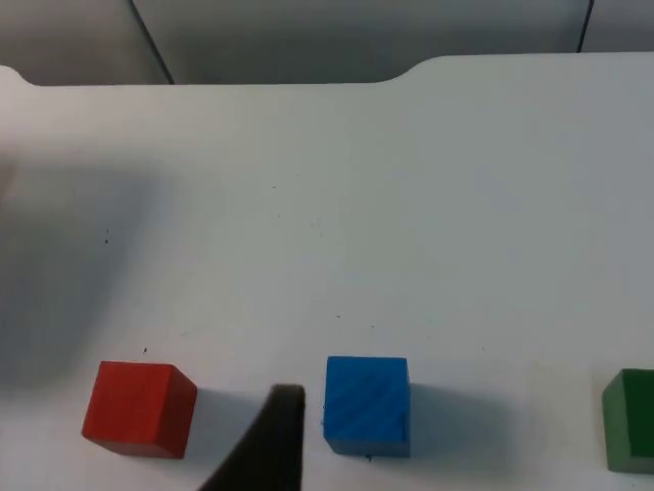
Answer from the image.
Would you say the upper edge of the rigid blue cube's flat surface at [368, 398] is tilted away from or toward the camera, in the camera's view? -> Away.
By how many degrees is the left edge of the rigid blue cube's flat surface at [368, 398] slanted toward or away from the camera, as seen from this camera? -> Away by 6 deg.
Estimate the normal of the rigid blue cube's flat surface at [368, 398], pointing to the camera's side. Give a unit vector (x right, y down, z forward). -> x=-0.15, y=-0.51, z=-0.85
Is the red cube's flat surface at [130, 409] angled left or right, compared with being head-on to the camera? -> Left.
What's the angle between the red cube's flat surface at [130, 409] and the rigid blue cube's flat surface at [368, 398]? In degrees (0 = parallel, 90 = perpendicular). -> 1 deg.
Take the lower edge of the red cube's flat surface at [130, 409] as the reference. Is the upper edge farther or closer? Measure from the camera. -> Farther.
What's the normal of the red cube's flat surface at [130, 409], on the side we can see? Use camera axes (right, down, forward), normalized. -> x=-0.14, y=-0.51, z=-0.85
